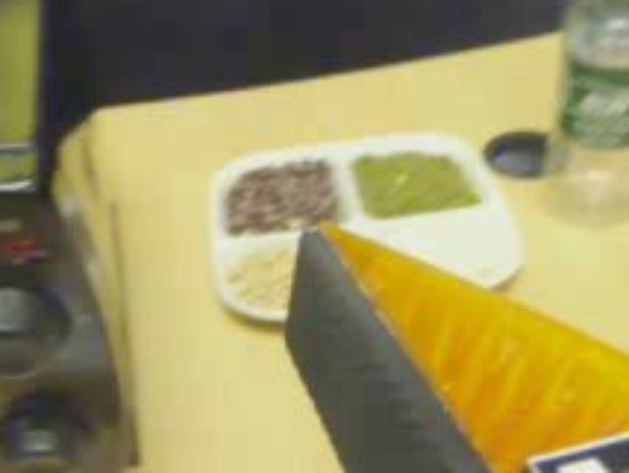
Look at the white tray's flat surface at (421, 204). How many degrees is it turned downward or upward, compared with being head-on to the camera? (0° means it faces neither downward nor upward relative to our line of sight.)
47 degrees up

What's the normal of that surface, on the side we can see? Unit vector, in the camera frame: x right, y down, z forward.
x=0.00, y=-0.71, z=-0.70

